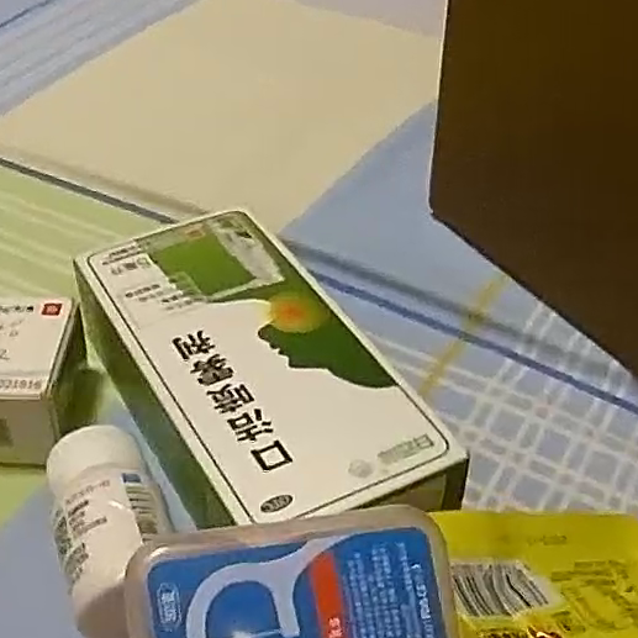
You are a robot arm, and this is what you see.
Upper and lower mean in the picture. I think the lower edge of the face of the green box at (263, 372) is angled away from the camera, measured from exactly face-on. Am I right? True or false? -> False.
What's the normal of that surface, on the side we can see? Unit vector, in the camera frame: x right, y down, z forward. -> [0.04, -0.76, -0.65]
